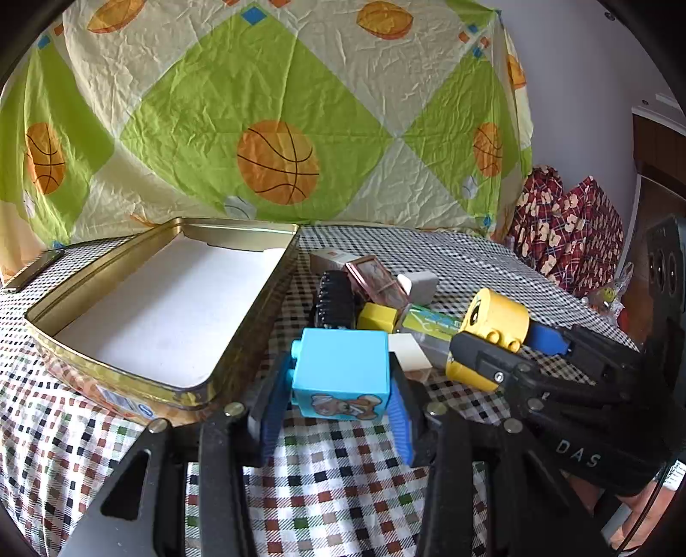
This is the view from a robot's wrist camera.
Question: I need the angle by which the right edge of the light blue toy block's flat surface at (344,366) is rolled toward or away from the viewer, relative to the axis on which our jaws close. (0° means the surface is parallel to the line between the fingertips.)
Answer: toward by 3 degrees

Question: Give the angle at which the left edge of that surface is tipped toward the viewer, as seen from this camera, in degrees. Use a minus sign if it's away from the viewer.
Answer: -1

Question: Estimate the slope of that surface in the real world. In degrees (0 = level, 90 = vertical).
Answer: 16 degrees

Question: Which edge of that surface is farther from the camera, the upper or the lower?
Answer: upper

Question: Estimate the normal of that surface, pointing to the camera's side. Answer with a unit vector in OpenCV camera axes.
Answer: x=-0.02, y=-0.77, z=-0.64

